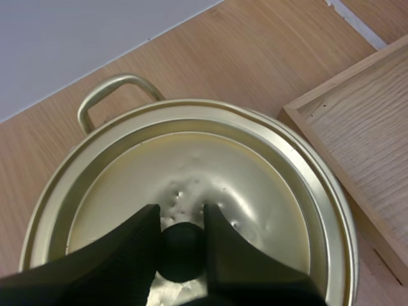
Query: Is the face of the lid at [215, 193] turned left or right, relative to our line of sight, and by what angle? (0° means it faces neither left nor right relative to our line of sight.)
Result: 1° left
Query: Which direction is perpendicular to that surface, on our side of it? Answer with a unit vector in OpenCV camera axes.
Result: x=-0.06, y=-0.19, z=-0.98
